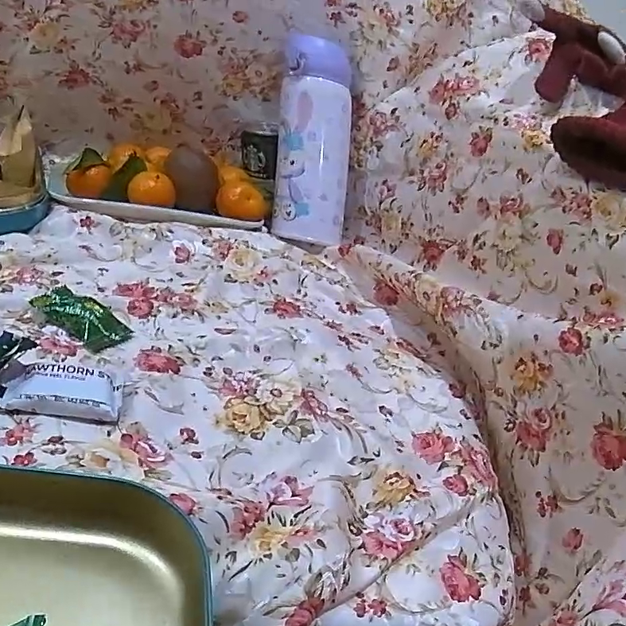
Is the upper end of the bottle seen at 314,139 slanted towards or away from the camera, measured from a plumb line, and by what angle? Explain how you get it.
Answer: Ends: upper 317,36; lower 305,243
Axis, lower to upper (right, down, forward): x=0.20, y=-0.97, z=-0.12
Up: x=0.29, y=-0.83, z=-0.47
Result: 22° away from the camera
